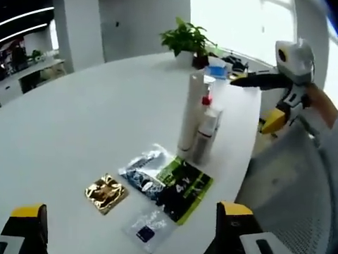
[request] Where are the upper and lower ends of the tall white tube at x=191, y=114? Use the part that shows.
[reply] x=198, y=70 and x=181, y=158
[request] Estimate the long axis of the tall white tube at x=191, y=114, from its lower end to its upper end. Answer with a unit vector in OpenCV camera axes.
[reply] x=0.11, y=-0.81, z=-0.57
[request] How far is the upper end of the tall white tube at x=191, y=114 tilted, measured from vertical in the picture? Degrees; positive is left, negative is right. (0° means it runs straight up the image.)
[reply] -11
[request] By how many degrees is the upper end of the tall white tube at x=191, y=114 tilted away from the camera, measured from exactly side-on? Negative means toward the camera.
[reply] -32
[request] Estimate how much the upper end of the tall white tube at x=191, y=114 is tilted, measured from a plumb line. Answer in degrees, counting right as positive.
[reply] 0
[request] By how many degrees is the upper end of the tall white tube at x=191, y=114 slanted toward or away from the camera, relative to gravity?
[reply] 1° away from the camera
